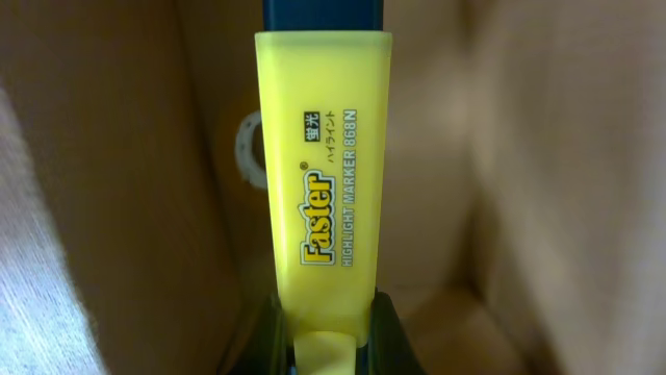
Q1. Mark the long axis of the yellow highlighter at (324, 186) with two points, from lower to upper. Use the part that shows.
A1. (331, 373) and (317, 0)

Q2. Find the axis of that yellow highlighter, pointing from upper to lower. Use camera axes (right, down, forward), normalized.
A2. x=0.03, y=0.94, z=0.33

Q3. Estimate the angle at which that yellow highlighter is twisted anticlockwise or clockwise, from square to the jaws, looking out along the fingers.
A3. 2° anticlockwise

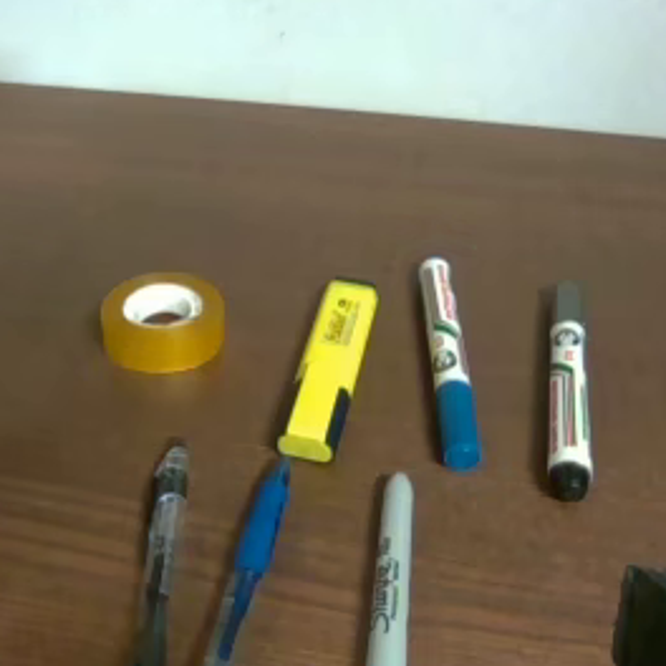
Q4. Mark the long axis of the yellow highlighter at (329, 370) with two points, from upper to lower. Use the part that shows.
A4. (356, 281) and (303, 460)

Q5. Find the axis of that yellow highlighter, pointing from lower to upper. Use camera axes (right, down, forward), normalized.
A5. x=0.19, y=-0.61, z=0.77

